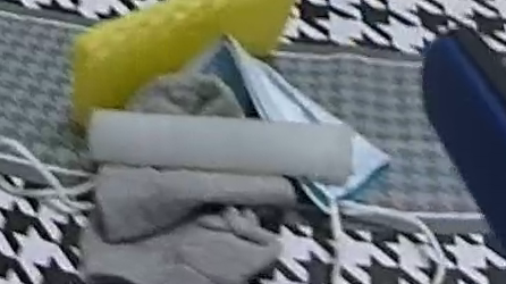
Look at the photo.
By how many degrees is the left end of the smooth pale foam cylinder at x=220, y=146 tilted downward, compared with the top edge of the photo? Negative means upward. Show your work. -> Ends: left x=88, y=130; right x=353, y=154
Result: -5
